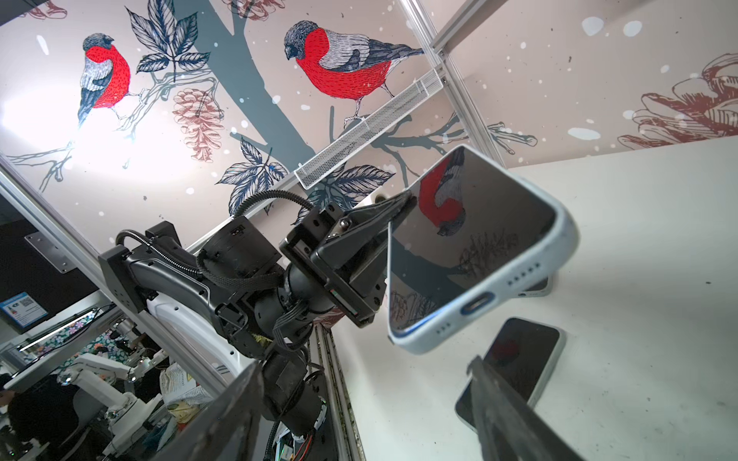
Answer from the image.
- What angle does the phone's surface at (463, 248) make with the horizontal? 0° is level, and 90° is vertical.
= 10°
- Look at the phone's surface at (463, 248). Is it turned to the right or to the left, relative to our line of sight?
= left
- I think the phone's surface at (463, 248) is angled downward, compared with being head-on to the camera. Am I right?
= no
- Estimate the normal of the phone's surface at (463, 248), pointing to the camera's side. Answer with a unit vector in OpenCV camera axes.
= [-0.70, -0.67, -0.24]
